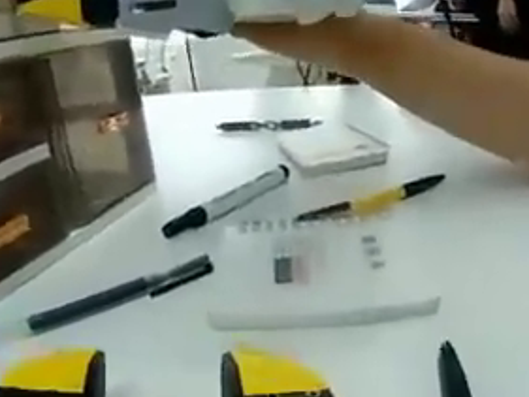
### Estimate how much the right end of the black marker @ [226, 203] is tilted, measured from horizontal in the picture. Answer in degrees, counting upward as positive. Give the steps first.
Ends: right [289, 171]; left [162, 233]
Result: 26

